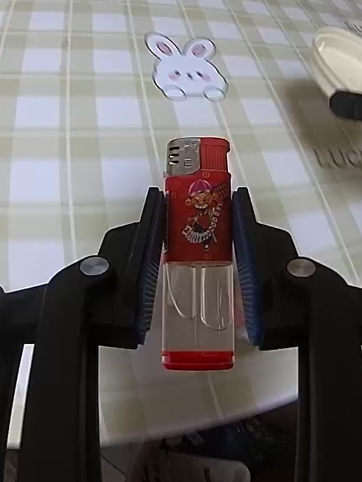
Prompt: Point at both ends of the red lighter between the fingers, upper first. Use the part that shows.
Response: (196, 137) and (201, 370)

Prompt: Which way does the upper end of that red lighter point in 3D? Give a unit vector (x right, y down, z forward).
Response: x=-0.01, y=-0.99, z=0.14

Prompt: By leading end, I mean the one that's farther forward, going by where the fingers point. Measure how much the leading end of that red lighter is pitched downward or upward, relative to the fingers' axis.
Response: up by 45°

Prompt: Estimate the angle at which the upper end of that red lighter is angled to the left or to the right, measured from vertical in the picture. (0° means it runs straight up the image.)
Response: left by 1°

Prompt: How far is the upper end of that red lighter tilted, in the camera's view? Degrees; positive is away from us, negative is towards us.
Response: 6

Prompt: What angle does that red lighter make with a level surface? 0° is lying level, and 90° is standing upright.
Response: 14°

